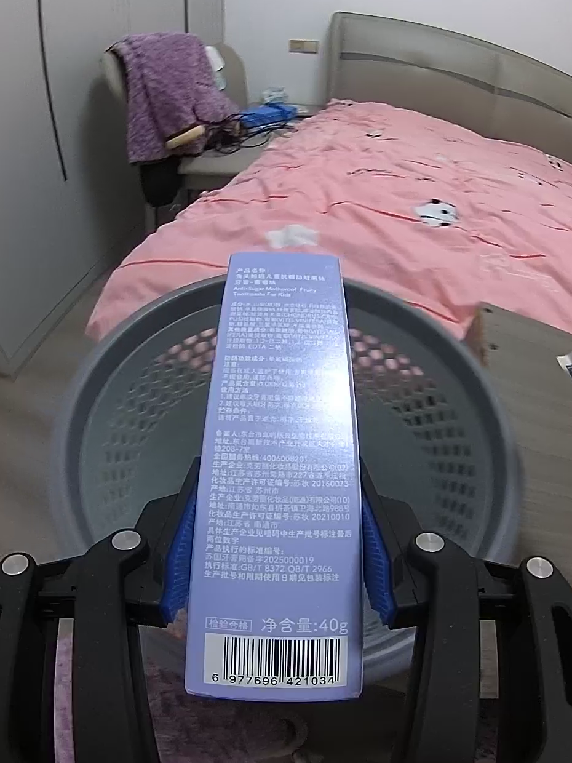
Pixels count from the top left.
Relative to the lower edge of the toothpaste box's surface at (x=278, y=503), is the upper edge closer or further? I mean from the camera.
Further.
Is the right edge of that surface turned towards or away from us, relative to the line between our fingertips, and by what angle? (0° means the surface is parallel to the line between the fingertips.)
1° away.
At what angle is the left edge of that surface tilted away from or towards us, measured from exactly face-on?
2° towards.
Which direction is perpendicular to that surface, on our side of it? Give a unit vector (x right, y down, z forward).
[0.05, -0.53, -0.85]
